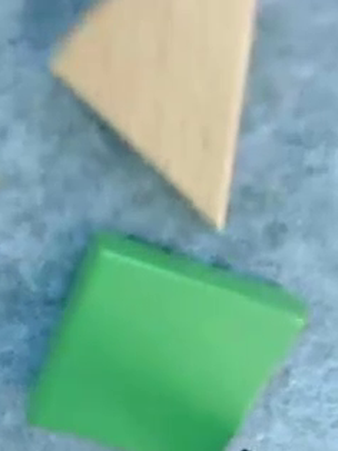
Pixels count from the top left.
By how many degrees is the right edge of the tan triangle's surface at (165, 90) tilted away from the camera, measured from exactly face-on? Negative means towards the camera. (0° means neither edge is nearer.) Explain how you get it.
Normal (right, down, forward): [0.07, 0.50, -0.86]
Result: 4
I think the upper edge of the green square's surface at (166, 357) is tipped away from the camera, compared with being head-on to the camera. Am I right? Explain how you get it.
Normal (right, down, forward): [0.15, 0.36, -0.92]
Result: no
